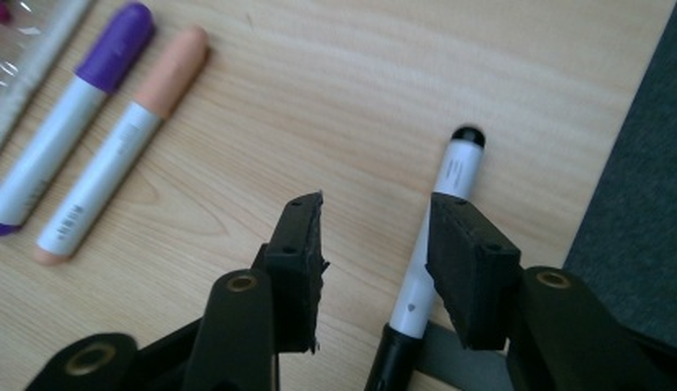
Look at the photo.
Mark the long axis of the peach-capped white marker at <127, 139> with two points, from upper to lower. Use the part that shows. <202, 29> and <43, 263>
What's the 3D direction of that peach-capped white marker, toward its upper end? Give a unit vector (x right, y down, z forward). [0.54, -0.84, 0.03]
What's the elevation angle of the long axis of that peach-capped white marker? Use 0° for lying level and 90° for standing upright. 1 degree
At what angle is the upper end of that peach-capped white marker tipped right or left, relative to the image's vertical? right by 34 degrees
